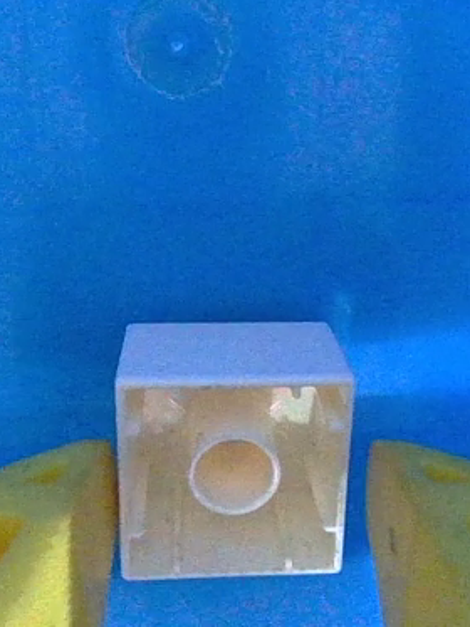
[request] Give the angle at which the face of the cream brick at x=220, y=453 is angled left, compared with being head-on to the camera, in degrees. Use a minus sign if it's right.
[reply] -1
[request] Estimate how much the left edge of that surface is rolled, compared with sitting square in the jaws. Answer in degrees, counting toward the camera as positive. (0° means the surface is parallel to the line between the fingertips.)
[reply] 2
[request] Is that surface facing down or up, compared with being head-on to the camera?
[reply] down
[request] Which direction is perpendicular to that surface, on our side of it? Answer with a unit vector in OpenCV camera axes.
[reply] x=0.04, y=0.37, z=-0.93
